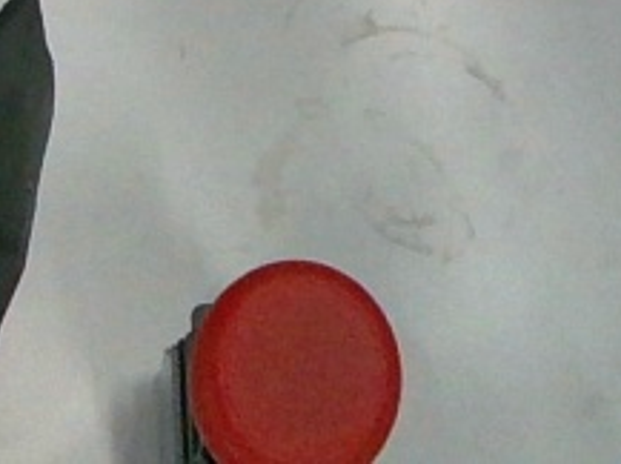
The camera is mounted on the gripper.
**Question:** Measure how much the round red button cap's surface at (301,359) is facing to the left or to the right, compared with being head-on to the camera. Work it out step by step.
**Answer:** Normal (right, down, forward): (0.24, -0.31, -0.92)
Result: 14° right

